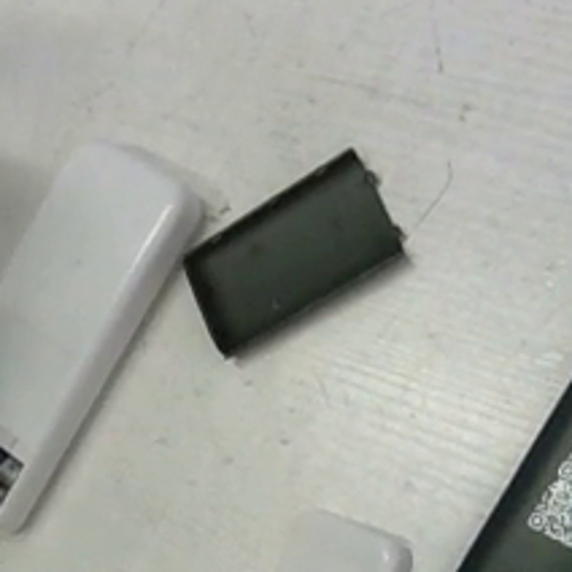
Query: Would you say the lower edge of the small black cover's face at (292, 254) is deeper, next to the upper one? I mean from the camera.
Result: no
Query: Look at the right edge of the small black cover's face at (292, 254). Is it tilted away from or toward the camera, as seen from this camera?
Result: toward
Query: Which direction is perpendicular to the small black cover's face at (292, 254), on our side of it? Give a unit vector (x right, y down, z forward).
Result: (-0.37, -0.35, -0.86)
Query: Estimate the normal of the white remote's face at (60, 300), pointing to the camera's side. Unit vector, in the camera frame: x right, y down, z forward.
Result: (-0.39, -0.30, -0.87)
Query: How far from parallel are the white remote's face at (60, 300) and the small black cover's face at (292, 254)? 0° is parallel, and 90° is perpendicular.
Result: 3°
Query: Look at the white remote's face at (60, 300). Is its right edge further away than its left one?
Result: no
